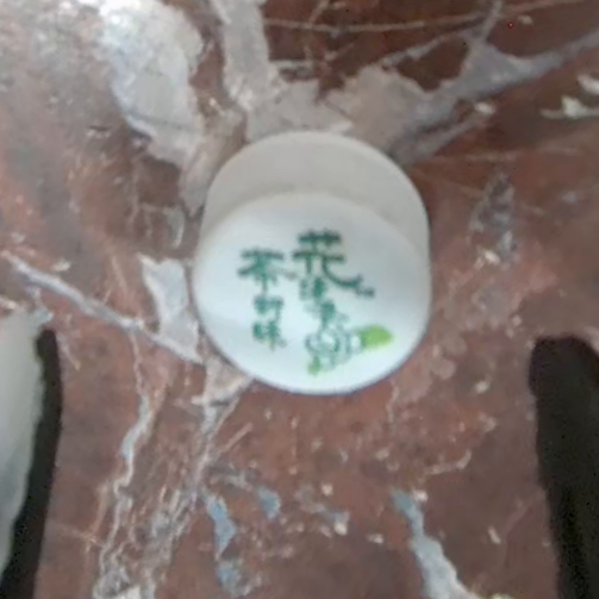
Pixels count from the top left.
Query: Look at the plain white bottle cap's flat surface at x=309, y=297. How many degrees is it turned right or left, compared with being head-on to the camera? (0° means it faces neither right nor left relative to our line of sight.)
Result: 6° left
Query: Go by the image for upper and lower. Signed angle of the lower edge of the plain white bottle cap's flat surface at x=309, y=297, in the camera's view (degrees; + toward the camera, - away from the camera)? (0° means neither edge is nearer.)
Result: -44
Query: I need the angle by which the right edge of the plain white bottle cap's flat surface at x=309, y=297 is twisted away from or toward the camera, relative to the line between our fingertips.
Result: 5° toward
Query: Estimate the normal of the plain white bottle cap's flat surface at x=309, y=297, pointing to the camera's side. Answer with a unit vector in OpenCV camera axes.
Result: x=-0.09, y=0.70, z=-0.71
